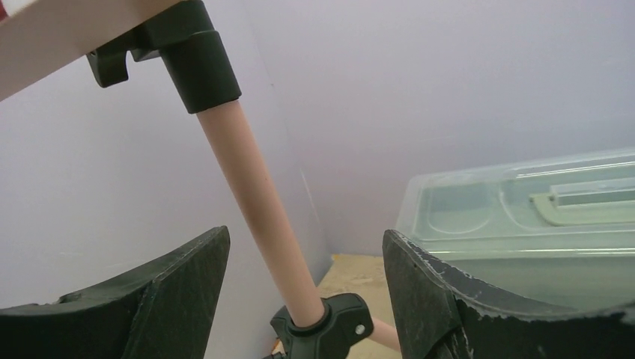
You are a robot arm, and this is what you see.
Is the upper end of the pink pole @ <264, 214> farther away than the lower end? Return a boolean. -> false
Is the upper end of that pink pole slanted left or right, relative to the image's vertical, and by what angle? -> left by 23°
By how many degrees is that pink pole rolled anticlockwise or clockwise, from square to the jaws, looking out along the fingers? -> anticlockwise by 20°
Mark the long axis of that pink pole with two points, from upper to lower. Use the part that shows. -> <217, 105> and <312, 324>
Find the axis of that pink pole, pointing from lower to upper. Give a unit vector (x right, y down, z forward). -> (-0.31, -0.89, -0.35)
